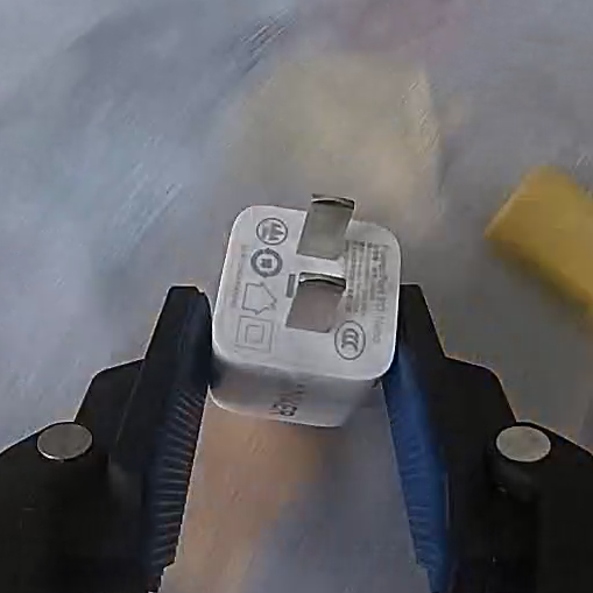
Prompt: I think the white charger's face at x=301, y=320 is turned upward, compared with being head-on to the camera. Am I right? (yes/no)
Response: Yes

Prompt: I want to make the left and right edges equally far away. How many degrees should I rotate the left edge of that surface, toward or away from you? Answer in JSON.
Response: {"turn": "away", "degrees": 3}

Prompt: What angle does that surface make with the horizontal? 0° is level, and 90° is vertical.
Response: 8°

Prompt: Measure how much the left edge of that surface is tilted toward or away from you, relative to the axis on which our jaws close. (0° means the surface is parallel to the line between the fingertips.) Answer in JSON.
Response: {"direction": "toward", "degrees": 1}

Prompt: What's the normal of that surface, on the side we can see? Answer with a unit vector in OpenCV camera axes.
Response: [0.05, -0.35, -0.93]

